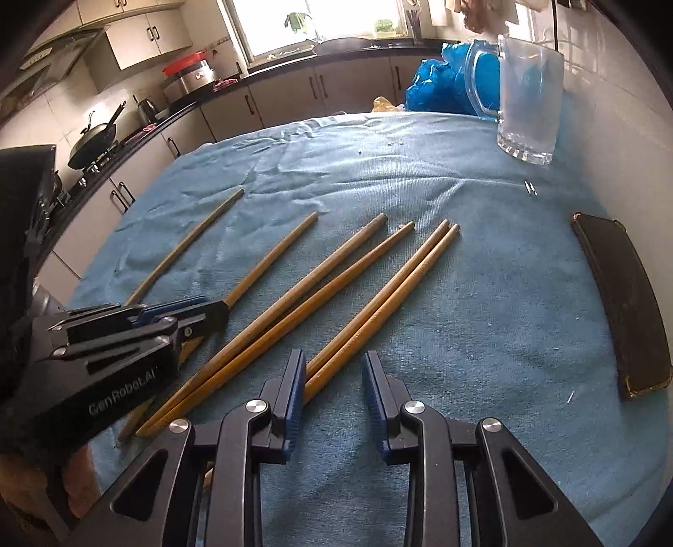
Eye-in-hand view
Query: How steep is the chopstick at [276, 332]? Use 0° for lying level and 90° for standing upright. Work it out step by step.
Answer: Ends: left [143, 440]; right [413, 223]
Axis, right to left (right, down, forward): x=-0.75, y=0.59, z=-0.29
Up: x=-0.18, y=-0.60, z=-0.78
Result: 0°
